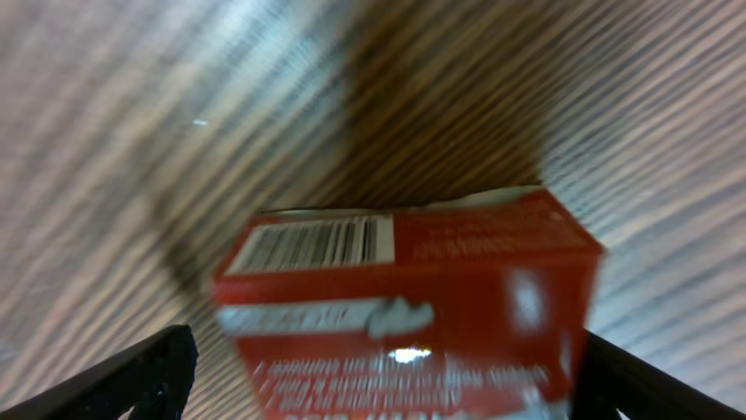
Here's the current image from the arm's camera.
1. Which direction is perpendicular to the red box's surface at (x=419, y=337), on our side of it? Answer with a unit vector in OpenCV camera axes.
(-0.01, 0.38, -0.93)
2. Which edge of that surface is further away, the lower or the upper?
Lower
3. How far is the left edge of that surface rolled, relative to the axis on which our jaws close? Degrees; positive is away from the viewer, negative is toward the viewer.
0
